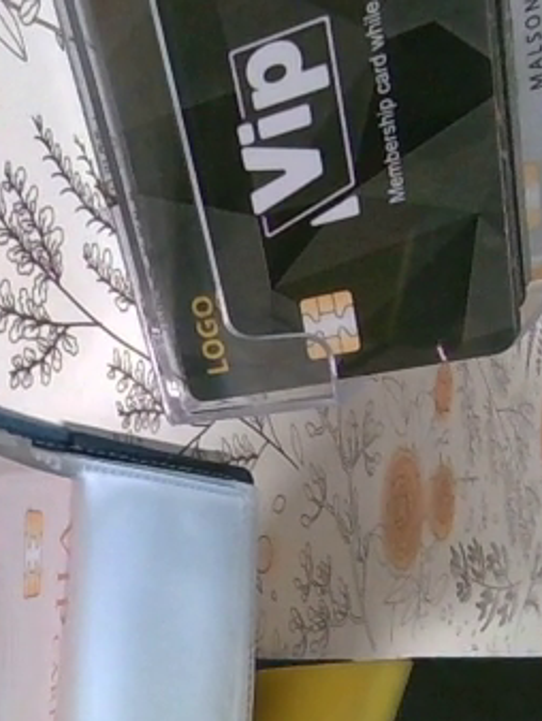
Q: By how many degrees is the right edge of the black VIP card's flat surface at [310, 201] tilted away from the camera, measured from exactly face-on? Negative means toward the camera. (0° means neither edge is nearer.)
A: -3
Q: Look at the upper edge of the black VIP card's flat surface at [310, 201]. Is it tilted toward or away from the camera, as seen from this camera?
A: toward the camera
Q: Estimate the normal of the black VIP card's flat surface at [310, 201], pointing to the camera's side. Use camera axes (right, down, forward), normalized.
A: [-0.09, 0.32, -0.94]
